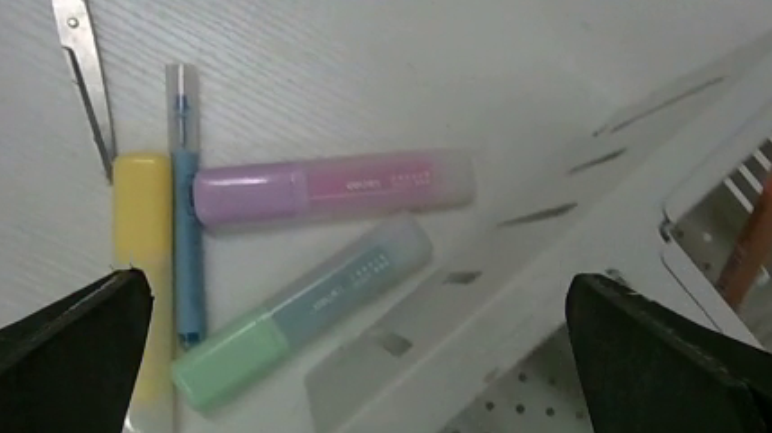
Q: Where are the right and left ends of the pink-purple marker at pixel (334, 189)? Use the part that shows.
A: (473, 176) and (194, 203)
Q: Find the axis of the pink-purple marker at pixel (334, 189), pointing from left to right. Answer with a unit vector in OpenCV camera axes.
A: [0.98, -0.10, 0.19]
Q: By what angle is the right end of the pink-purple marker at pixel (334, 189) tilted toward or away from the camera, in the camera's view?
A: 8 degrees away
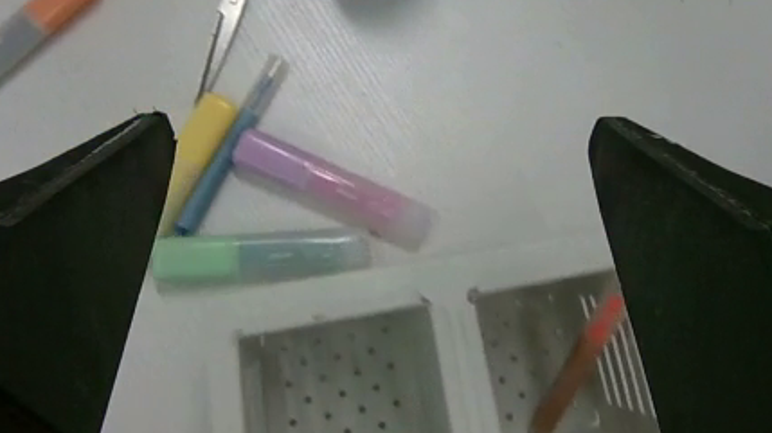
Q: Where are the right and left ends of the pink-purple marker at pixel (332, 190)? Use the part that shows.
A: (427, 235) and (237, 145)
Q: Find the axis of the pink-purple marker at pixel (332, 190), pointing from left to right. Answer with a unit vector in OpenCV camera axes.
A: [0.91, 0.41, 0.09]
